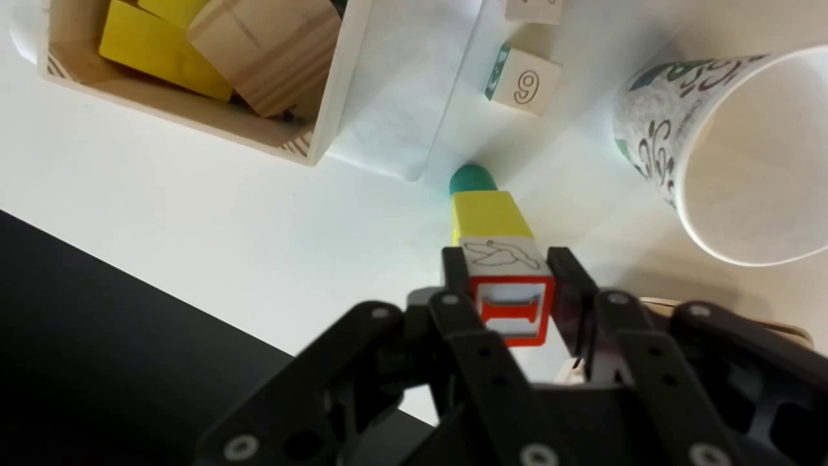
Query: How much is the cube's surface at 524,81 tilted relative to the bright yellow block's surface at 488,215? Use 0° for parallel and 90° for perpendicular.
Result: 89°
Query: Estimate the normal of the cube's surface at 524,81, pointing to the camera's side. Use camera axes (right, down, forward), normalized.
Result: [0.03, 0.40, -0.92]
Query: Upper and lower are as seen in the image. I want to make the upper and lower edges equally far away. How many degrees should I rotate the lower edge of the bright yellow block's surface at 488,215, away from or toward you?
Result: turn it away from me by 68°
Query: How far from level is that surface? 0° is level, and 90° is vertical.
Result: 90°
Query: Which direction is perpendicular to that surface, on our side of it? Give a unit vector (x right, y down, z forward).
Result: [-0.05, -0.91, -0.41]
